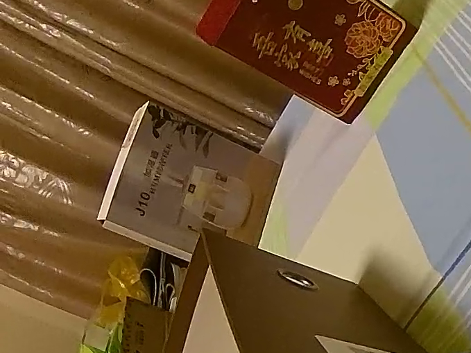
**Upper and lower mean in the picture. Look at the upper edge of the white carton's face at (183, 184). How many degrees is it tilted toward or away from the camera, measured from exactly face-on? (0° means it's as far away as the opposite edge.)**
away by 7°

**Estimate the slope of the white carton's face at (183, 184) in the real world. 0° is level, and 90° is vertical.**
89°

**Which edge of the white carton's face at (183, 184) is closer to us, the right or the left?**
left

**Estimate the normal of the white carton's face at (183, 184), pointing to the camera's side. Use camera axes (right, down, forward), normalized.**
x=0.28, y=-0.13, z=-0.95

